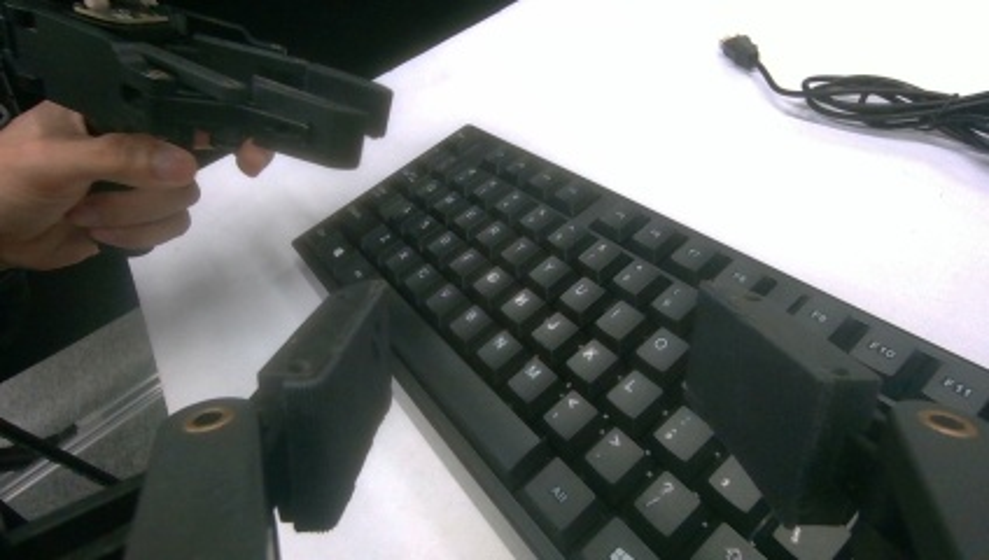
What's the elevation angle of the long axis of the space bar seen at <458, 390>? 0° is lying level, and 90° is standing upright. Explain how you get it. Ends: upper <389, 311>; lower <530, 472>
Axis, lower to upper (right, down, forward): x=-0.58, y=-0.46, z=0.67
Up: x=-0.23, y=-0.67, z=-0.70
Result: 1°
